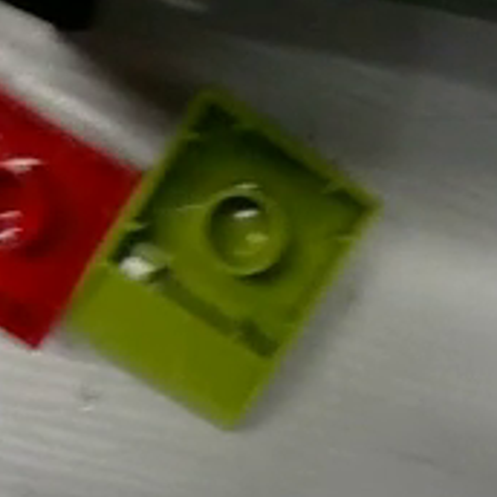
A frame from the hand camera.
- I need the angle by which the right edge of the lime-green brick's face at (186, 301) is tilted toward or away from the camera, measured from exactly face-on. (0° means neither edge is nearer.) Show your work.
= Normal (right, down, forward): x=-0.04, y=0.03, z=-1.00
Result: 5° toward
